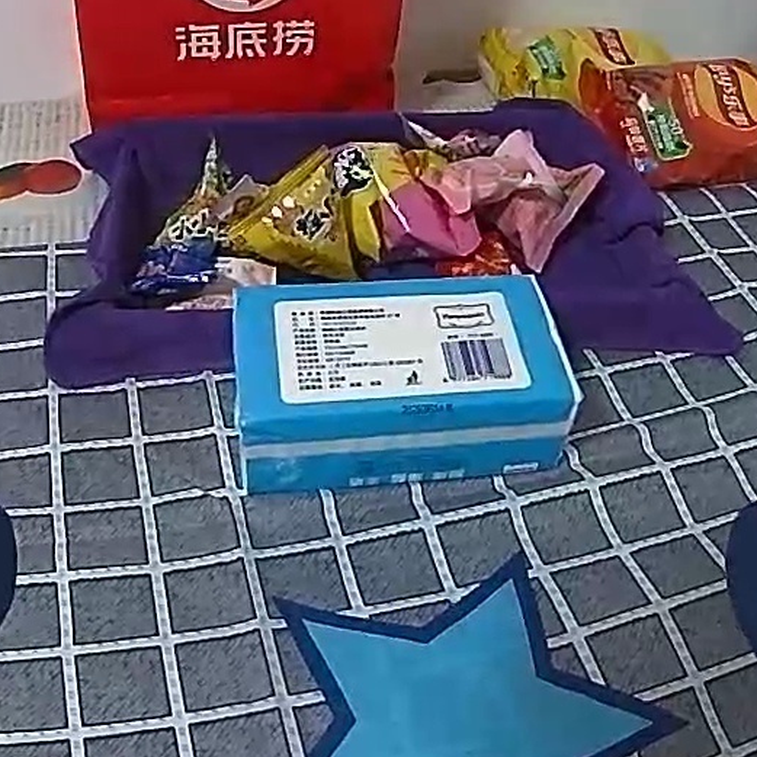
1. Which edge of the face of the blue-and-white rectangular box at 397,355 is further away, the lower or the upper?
the upper edge
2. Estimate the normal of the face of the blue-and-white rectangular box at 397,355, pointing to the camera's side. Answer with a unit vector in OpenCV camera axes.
x=0.07, y=-0.65, z=-0.76
